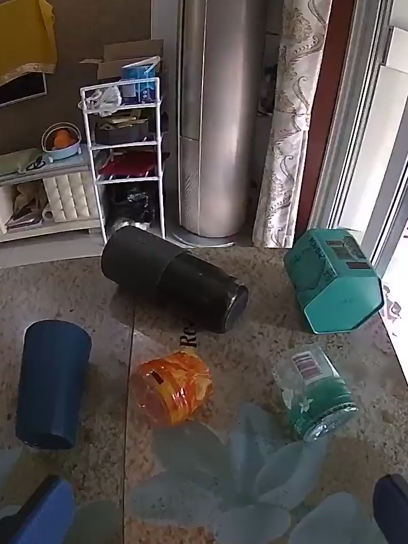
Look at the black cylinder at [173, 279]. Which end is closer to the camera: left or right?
right
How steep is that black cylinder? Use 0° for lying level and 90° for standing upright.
8°
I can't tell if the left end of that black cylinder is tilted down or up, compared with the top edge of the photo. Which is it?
up
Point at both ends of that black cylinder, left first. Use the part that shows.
[107, 242] and [239, 318]
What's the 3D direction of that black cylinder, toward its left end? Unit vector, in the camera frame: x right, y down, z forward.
x=-0.82, y=-0.47, z=0.33
